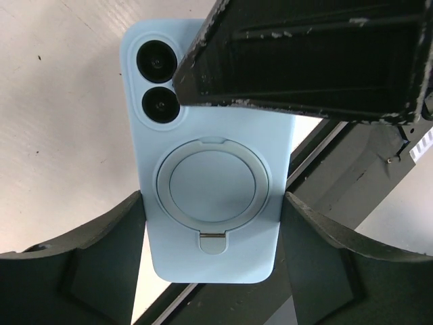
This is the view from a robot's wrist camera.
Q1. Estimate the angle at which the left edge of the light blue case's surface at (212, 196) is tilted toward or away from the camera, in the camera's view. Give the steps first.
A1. Normal (right, down, forward): (0.00, 0.44, -0.90)
Result: 1 degree away

